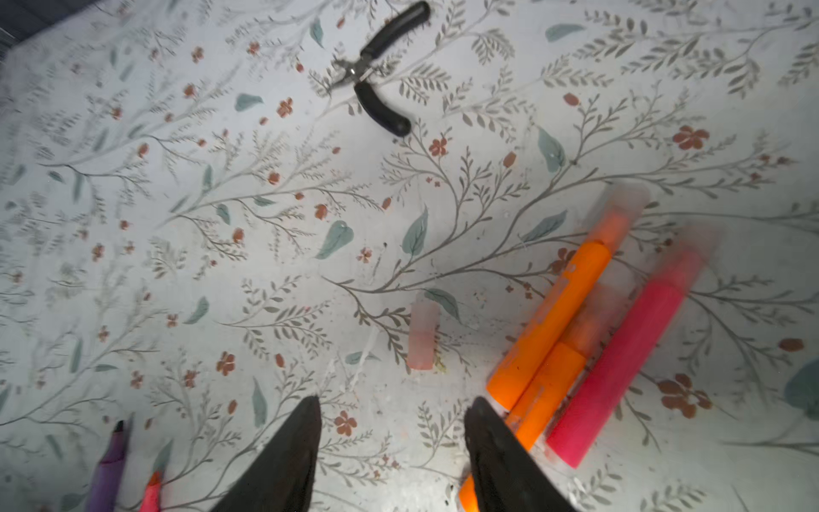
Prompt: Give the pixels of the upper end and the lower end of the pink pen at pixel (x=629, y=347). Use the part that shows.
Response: (x=708, y=225) and (x=559, y=456)

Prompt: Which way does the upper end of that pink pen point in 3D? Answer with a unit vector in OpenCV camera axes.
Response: [0.57, -0.82, 0.01]

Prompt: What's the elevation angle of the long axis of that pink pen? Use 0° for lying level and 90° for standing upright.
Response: 0°

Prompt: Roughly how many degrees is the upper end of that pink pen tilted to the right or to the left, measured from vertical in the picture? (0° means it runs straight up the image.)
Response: right by 33°

